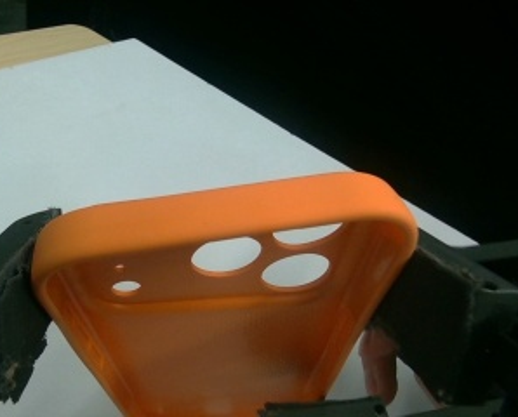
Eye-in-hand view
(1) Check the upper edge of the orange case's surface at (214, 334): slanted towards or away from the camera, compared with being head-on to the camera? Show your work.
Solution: Normal (right, down, forward): x=0.23, y=0.62, z=-0.75
Result: towards the camera
